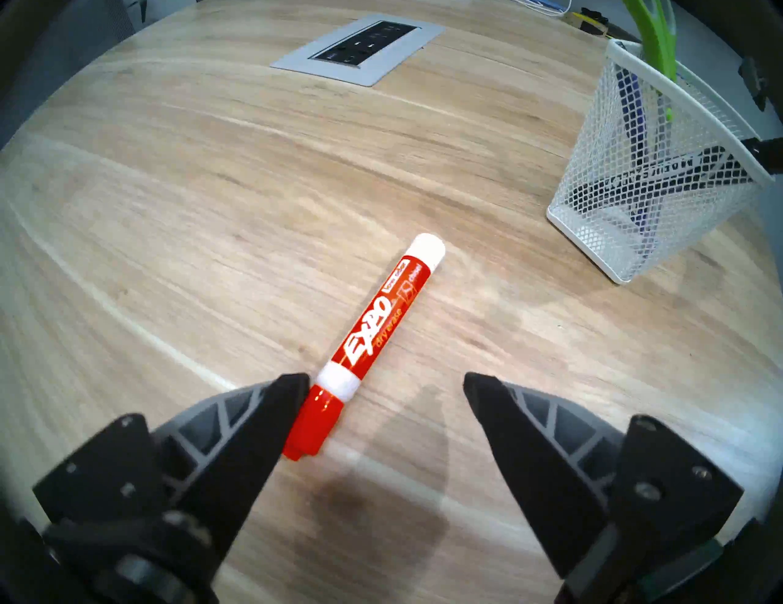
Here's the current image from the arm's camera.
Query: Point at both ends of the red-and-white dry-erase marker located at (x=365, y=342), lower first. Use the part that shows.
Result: (x=289, y=458) and (x=435, y=236)
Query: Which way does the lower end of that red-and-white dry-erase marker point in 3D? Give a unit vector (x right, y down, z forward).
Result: (-0.51, 0.78, -0.36)
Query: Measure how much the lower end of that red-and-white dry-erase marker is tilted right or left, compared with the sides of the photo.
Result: Left by 33 degrees.
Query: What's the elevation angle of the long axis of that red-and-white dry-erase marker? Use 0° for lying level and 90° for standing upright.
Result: 4 degrees.
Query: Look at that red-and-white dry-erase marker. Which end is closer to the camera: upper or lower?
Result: Lower.
